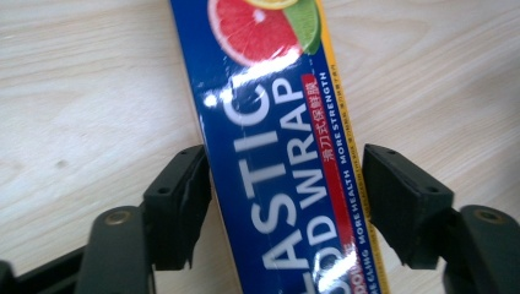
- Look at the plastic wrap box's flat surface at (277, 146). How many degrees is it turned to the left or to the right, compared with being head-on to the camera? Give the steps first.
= Normal (right, down, forward): (0.13, -0.05, -0.99)
Result: right by 11 degrees
